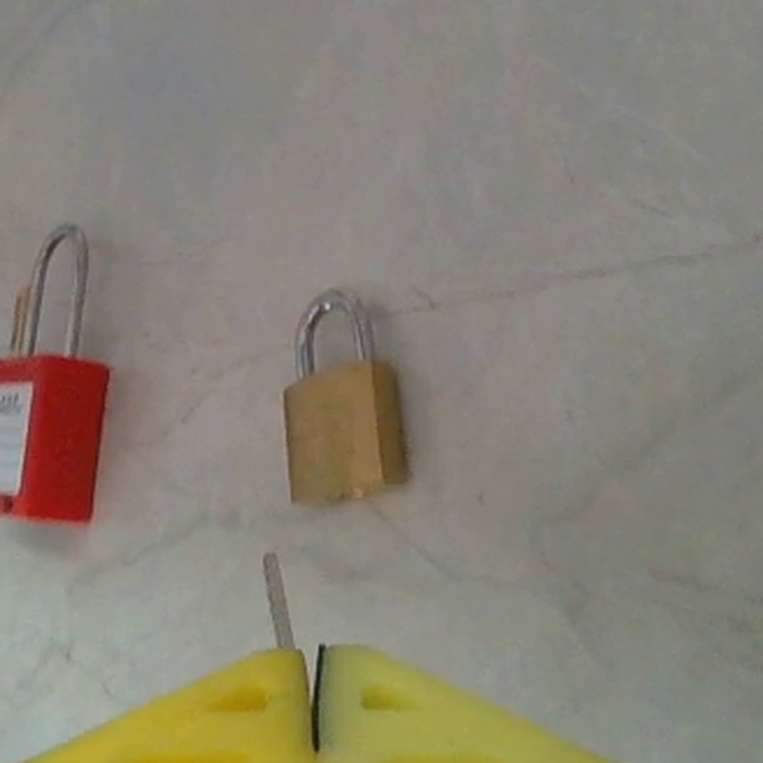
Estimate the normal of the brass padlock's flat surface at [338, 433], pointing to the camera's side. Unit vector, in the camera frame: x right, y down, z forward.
[-0.65, -0.15, -0.75]
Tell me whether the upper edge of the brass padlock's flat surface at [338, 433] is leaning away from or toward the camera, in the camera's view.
away from the camera
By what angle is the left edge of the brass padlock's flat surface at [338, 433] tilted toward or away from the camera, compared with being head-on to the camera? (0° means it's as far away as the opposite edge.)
43° away from the camera
